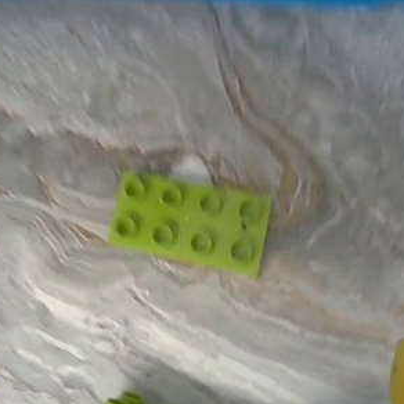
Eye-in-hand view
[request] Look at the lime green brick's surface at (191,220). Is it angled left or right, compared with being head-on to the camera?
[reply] Left.
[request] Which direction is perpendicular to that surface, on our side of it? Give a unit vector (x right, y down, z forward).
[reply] (-0.21, -0.16, -0.97)
